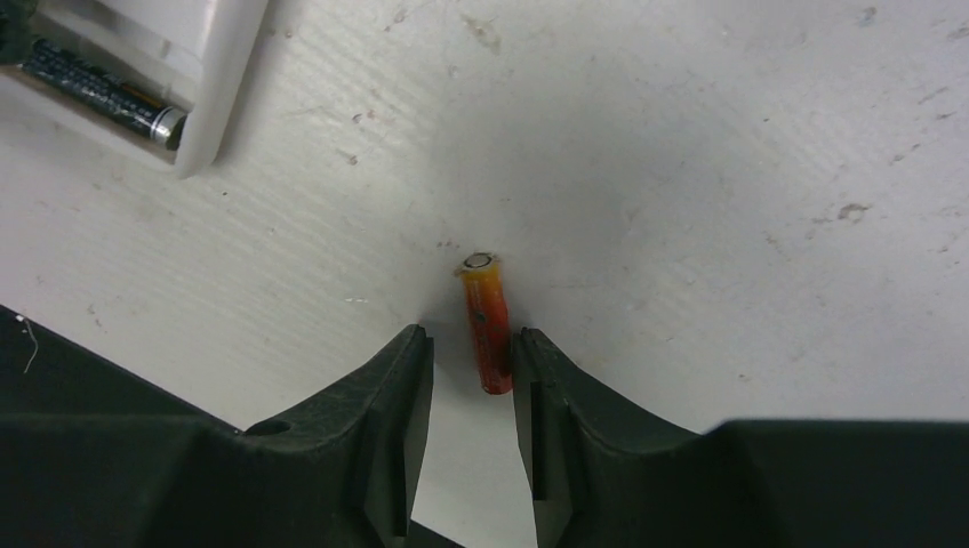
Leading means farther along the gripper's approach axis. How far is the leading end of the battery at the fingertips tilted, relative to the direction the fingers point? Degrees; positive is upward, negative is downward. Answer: 62
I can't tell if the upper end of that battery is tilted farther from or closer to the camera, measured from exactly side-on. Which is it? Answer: closer to the camera
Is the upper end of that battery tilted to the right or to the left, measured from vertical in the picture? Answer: to the left
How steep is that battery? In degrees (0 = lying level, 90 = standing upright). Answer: 4°
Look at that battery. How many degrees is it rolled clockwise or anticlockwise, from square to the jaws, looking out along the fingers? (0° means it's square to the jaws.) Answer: anticlockwise by 10°
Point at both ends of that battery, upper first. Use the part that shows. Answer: (476,253) and (499,394)
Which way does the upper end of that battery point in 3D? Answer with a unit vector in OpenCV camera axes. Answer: x=-0.14, y=-0.92, z=-0.38
